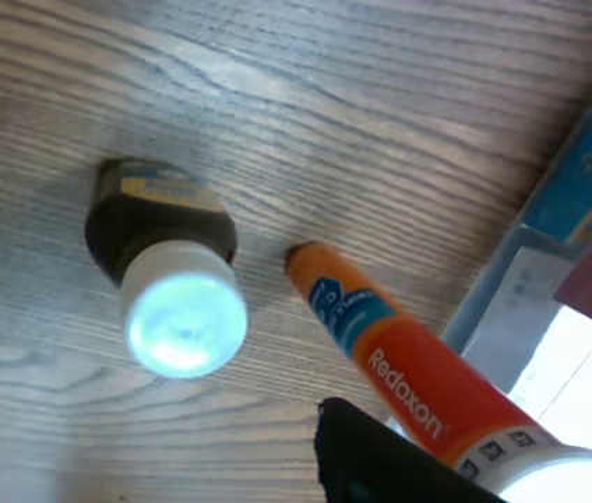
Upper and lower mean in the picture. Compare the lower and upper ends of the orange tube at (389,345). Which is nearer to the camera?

Lower.

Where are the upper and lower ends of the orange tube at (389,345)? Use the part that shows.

(297,246) and (508,473)

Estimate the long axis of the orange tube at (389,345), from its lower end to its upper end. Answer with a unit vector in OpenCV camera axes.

x=-0.36, y=-0.41, z=0.84

